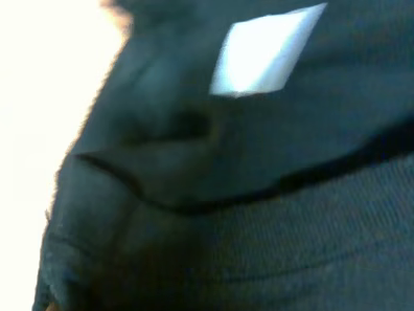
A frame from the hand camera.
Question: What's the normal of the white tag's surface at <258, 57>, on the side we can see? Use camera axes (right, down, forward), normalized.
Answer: (-0.06, 0.10, -0.99)

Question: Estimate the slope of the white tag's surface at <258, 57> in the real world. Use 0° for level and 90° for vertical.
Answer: 2 degrees

